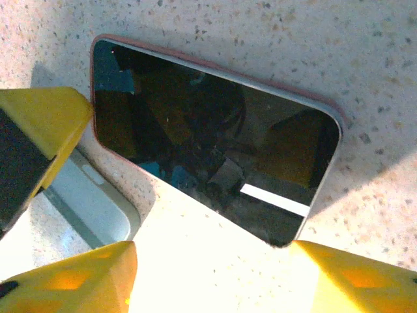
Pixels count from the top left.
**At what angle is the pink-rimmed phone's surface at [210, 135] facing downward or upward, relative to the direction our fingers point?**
Up by 5°

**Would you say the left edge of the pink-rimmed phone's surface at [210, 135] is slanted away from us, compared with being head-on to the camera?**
Yep

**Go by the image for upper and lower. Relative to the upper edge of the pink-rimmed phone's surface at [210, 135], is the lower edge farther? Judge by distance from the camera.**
Yep

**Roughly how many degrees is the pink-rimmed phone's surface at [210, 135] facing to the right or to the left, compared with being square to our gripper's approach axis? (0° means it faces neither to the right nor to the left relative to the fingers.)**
Left by 29°

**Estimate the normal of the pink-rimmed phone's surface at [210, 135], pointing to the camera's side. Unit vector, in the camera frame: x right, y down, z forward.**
(-0.49, 0.31, -0.81)

